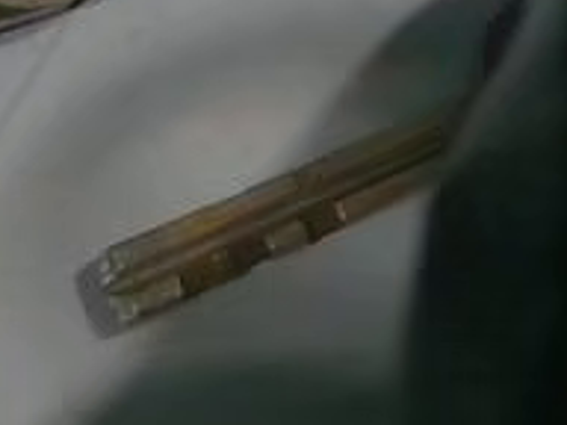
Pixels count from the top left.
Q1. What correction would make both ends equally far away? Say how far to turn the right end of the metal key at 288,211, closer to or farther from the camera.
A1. Turn it 4 deg closer to the camera

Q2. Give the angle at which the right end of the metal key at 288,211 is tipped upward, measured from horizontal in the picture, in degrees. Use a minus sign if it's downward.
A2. 26

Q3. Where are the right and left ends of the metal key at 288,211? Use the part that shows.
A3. 467,126 and 88,307

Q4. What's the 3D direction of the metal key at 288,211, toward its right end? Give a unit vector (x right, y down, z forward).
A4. x=0.91, y=-0.40, z=0.06

